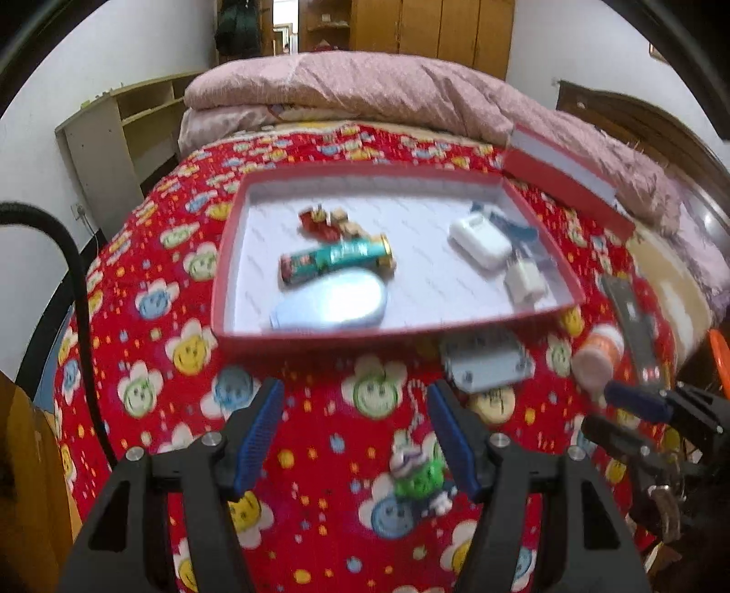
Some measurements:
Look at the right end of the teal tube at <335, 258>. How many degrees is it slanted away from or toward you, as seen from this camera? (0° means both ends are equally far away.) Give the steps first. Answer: Ends: right <391, 246>; left <280, 273>
Axis, left to right (right, down, forward): [0.97, -0.24, 0.08]
Result: 1 degree away from me
